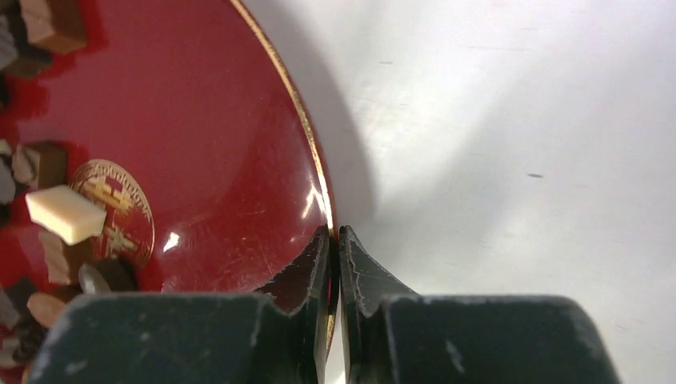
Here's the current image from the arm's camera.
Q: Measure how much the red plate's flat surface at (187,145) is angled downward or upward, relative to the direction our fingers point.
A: upward by 39 deg
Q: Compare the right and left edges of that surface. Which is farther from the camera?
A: the left edge
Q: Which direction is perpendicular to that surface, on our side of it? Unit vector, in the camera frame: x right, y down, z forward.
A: (-0.35, 0.18, -0.92)
